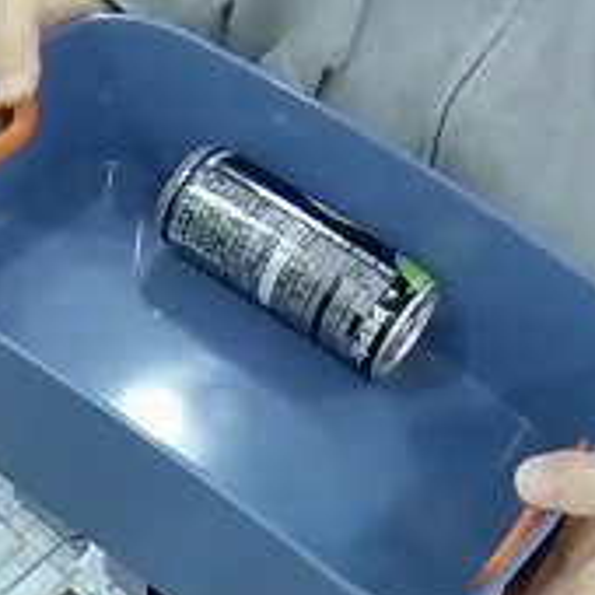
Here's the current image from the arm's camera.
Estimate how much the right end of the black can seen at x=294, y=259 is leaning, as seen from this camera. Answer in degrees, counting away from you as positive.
-14
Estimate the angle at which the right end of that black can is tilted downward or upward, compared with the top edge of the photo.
32 degrees downward
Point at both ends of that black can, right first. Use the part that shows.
x=418, y=339 and x=168, y=183
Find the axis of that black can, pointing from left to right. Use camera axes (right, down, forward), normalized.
x=0.82, y=0.53, z=-0.23
